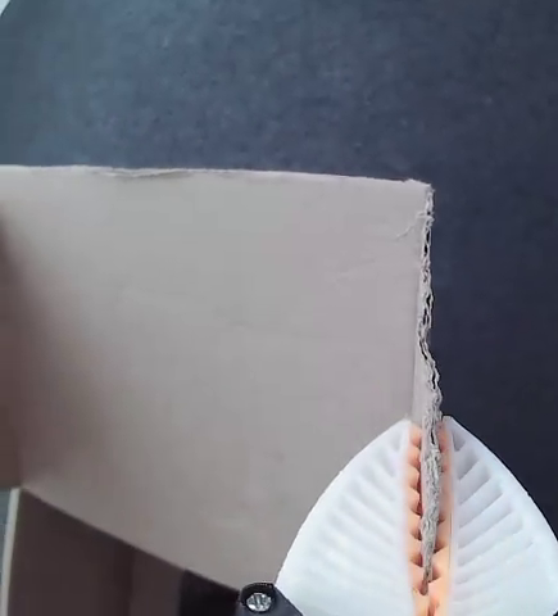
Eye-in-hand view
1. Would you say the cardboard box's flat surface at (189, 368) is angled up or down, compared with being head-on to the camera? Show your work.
Normal (right, down, forward): (-0.49, 0.14, -0.86)
Result: Down
